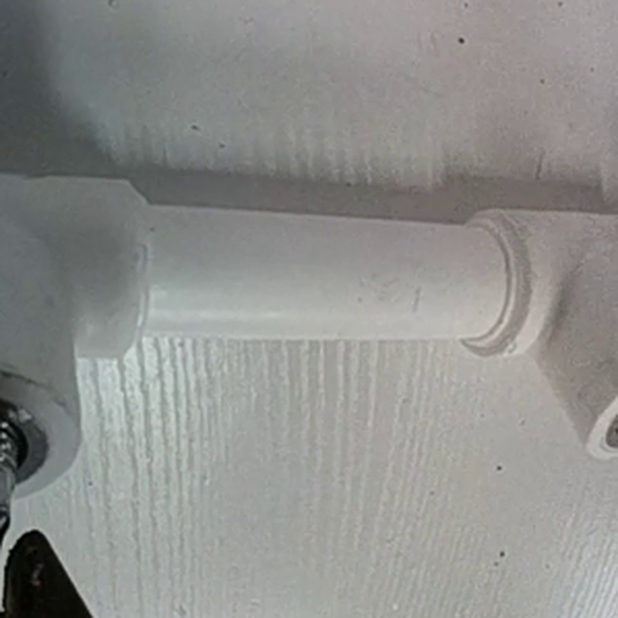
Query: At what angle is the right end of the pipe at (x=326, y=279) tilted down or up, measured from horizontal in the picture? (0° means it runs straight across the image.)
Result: down by 3 degrees
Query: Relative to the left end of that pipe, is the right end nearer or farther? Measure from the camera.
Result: farther
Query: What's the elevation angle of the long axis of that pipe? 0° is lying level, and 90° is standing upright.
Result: 2 degrees
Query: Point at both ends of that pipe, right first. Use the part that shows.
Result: (x=507, y=289) and (x=145, y=268)
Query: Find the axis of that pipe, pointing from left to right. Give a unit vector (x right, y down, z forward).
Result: (0.87, 0.05, 0.49)
